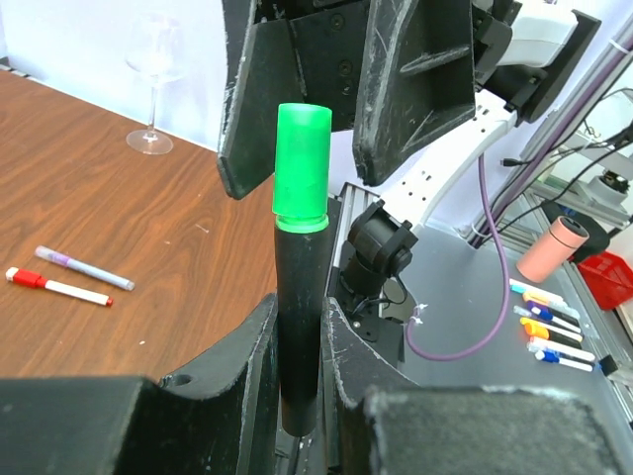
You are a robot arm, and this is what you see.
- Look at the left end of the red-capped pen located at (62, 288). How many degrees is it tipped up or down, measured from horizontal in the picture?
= up by 16 degrees
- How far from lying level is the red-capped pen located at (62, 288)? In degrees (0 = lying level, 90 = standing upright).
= 4 degrees
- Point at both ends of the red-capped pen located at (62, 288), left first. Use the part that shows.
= (6, 273) and (112, 302)
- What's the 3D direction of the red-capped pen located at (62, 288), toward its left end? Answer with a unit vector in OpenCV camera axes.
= x=-0.92, y=-0.33, z=-0.20
